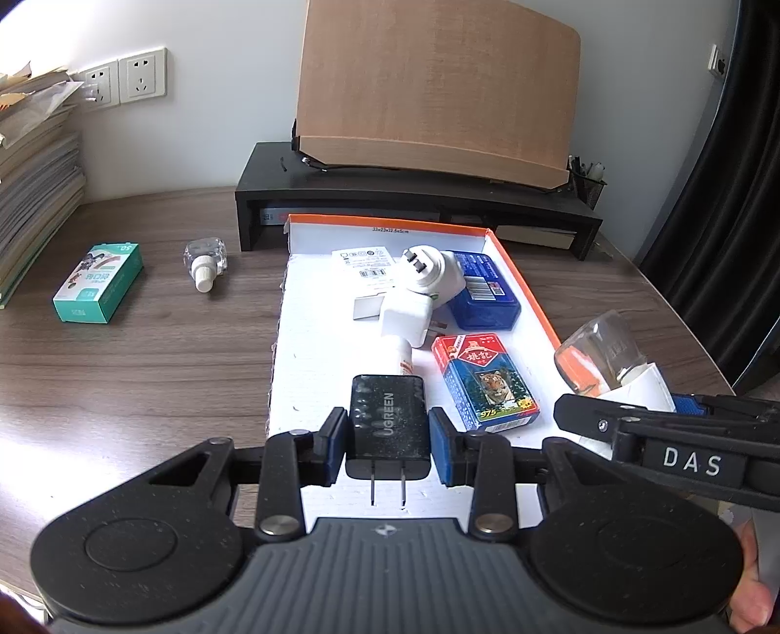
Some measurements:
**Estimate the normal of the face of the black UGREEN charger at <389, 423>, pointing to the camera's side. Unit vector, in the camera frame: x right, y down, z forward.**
(0.02, -0.77, -0.64)

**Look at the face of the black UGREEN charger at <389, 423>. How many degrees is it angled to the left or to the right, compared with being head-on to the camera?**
Right by 1 degree.

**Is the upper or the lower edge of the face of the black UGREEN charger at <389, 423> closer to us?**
Lower.

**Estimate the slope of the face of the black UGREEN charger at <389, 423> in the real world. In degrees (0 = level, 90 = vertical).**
8 degrees.

